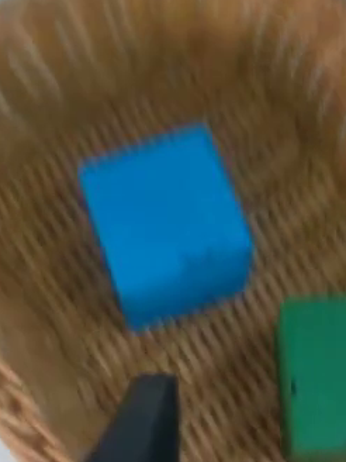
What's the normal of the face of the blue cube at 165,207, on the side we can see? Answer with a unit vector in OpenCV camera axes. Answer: [-0.03, -0.32, -0.95]
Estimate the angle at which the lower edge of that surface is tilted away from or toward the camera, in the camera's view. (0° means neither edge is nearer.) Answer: 20° toward the camera.
